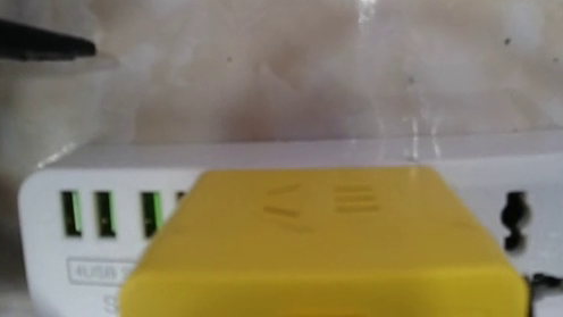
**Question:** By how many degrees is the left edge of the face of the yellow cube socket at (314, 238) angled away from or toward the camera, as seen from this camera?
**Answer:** 0 degrees

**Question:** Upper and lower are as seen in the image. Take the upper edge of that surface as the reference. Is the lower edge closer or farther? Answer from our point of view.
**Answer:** closer

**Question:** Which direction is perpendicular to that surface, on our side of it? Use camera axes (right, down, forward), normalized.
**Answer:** [-0.01, -0.98, -0.21]

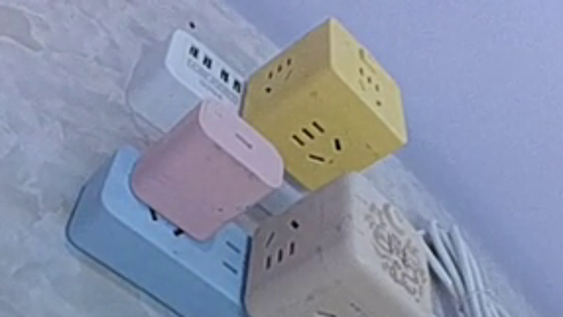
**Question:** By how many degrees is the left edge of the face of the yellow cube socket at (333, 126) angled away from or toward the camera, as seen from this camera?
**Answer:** 0 degrees

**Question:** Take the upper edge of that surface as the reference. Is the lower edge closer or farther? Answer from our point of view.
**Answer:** farther

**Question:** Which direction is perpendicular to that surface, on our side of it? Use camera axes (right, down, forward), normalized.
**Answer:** [-0.05, 0.58, -0.81]

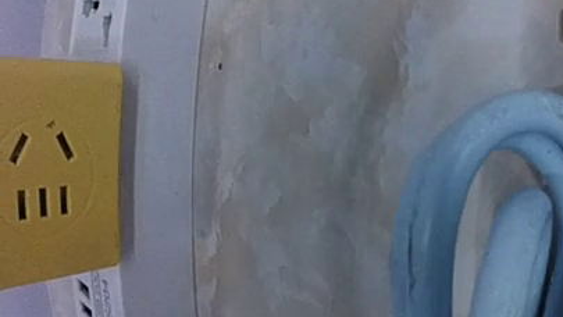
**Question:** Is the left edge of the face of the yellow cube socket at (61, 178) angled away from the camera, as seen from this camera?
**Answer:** no

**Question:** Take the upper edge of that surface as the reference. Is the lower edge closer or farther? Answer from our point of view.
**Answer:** farther

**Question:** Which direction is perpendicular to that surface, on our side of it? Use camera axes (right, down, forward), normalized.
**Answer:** [0.72, 0.18, -0.67]

